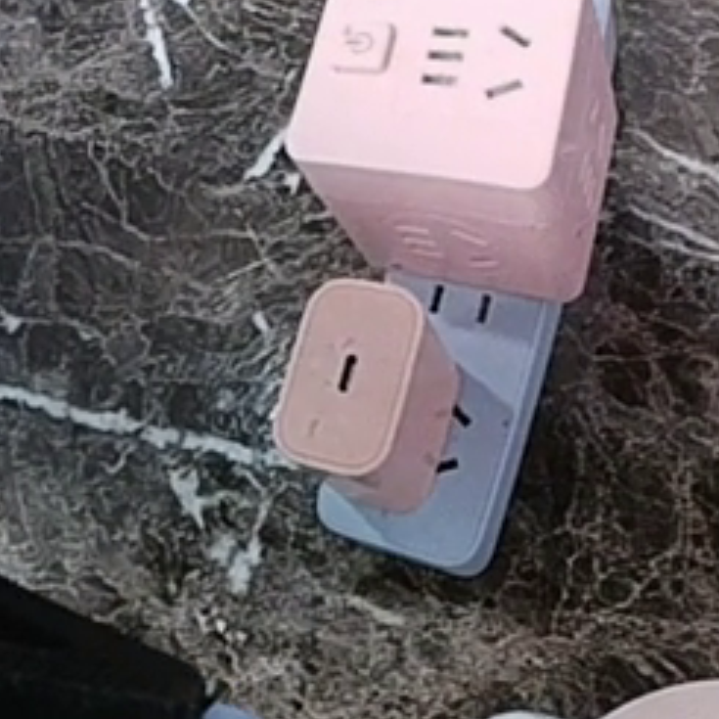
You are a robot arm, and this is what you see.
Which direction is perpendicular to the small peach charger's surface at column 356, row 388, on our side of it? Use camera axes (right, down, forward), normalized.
x=-0.28, y=-0.32, z=-0.91
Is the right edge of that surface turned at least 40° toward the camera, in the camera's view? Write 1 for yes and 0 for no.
0
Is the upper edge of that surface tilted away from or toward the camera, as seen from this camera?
away
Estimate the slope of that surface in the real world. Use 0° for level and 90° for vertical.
1°
